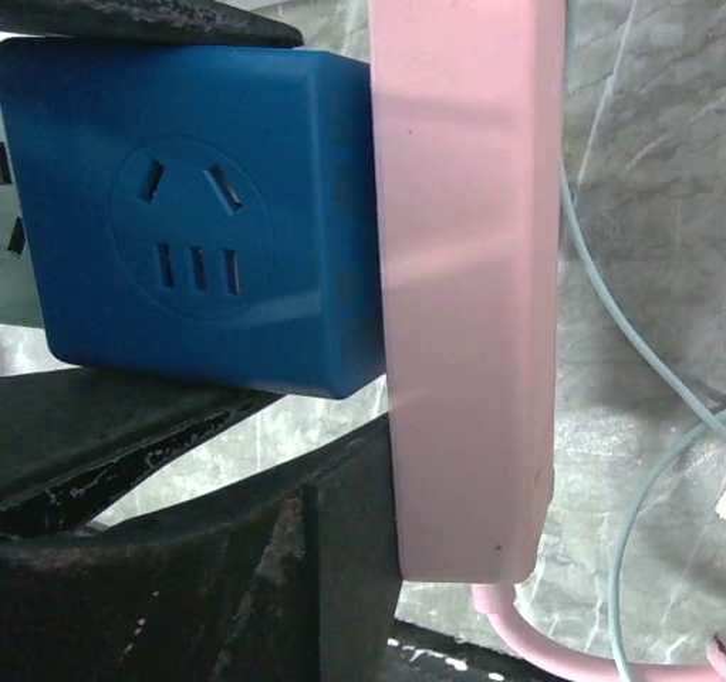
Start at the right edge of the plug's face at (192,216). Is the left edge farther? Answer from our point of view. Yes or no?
Yes.
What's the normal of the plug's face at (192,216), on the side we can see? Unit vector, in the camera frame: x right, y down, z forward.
(-0.44, 0.26, -0.86)
